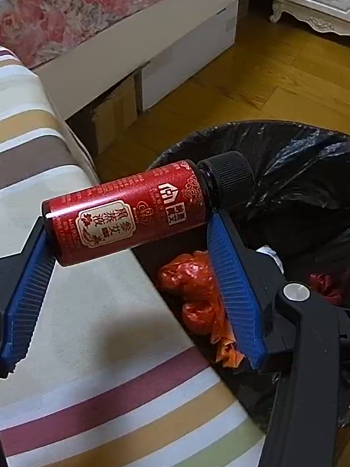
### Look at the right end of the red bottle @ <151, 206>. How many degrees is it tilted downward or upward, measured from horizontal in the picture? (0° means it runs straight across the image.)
up by 18°

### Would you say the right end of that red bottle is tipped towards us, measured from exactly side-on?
nope

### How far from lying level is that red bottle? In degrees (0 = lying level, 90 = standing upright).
5°

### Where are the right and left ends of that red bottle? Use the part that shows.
<251, 172> and <49, 236>

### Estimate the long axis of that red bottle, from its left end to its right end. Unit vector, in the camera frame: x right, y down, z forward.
[0.93, -0.32, 0.18]

